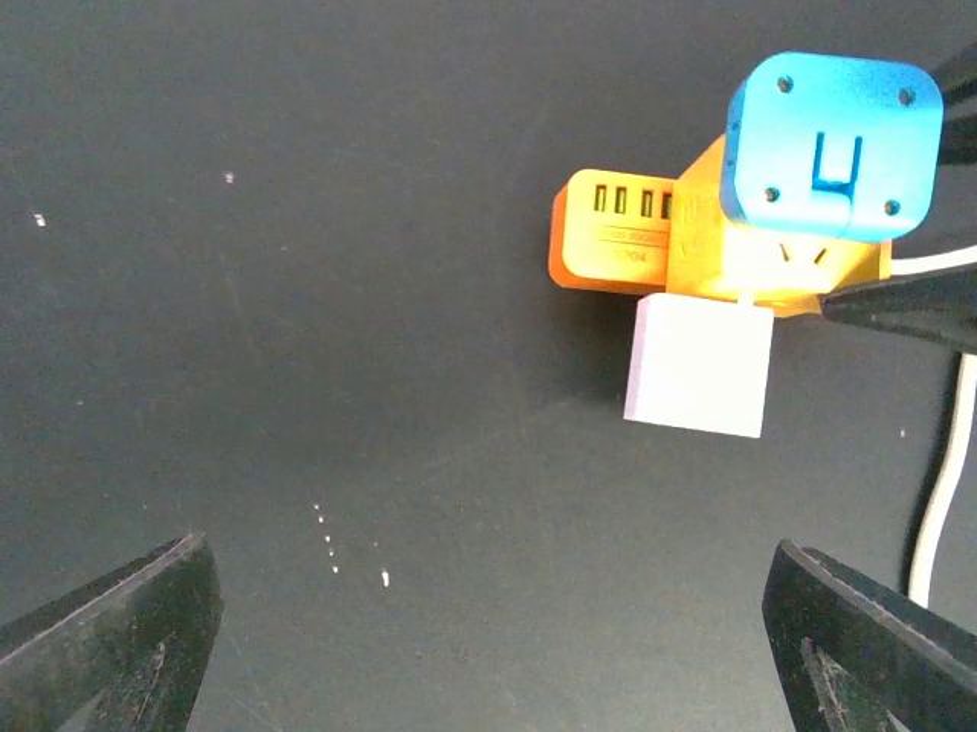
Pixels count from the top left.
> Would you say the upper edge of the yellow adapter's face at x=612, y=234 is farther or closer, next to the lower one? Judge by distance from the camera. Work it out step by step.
Normal (right, down, forward): (0.04, -0.08, -1.00)
Result: Farther
